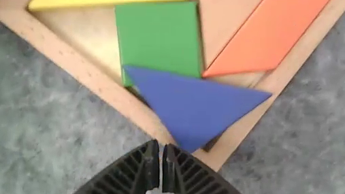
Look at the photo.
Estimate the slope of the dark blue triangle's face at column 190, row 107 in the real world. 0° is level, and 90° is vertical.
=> 3 degrees
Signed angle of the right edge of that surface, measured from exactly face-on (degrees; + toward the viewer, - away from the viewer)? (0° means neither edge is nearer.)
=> -10
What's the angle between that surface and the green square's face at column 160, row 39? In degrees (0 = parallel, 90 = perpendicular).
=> 3 degrees
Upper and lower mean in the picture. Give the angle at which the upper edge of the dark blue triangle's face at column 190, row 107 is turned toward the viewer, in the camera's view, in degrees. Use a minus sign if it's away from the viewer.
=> 3
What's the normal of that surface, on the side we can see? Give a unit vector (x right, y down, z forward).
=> (0.11, 0.02, -0.99)
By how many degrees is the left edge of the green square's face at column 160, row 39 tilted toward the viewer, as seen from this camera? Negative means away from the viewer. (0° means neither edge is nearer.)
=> 3
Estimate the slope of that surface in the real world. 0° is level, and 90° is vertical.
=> 3 degrees
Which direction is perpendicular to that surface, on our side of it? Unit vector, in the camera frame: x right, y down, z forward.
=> (0.08, 0.06, -0.99)
